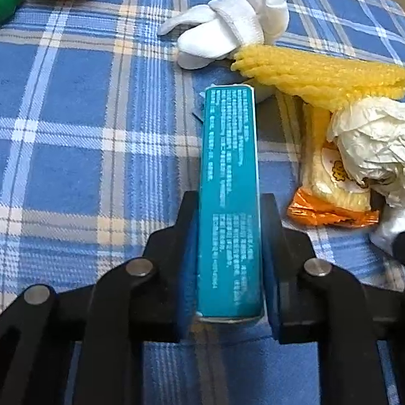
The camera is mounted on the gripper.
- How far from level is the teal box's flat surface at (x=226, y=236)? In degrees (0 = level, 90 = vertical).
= 17°
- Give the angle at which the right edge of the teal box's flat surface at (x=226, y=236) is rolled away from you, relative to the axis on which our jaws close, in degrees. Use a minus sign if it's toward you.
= 1
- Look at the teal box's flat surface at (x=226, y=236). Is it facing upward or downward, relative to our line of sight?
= up
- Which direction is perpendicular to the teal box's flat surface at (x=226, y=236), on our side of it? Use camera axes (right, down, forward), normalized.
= (-0.05, -0.40, -0.92)
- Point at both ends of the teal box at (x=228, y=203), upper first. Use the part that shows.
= (x=232, y=84) and (x=224, y=321)
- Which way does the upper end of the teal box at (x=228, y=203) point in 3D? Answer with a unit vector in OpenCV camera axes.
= (0.07, -0.91, 0.40)
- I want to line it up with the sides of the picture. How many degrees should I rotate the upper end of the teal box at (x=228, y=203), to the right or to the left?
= turn it 2° left
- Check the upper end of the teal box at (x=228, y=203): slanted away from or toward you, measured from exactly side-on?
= away
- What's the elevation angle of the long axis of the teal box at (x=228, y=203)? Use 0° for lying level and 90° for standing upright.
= 0°
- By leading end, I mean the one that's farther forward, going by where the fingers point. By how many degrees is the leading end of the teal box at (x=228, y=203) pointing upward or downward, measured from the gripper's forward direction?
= 36° up
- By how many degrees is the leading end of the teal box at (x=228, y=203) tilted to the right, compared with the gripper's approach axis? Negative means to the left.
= 2
